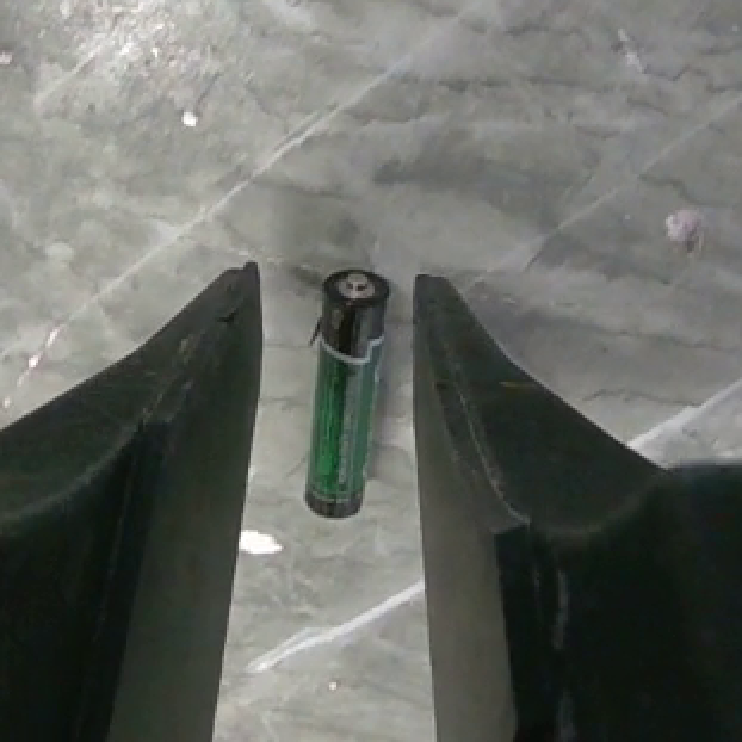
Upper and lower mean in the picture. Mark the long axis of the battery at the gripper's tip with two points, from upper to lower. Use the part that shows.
(357,270) and (333,517)

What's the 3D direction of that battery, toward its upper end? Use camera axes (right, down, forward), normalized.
[0.09, -0.86, -0.50]

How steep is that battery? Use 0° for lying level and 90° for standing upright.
6 degrees

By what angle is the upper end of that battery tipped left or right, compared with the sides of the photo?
6 degrees right

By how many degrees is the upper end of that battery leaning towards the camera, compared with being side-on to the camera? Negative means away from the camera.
31

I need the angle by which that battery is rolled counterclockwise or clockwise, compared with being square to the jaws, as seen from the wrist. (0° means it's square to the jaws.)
6 degrees clockwise

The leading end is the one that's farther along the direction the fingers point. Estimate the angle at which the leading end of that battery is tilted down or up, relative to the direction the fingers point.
59 degrees up

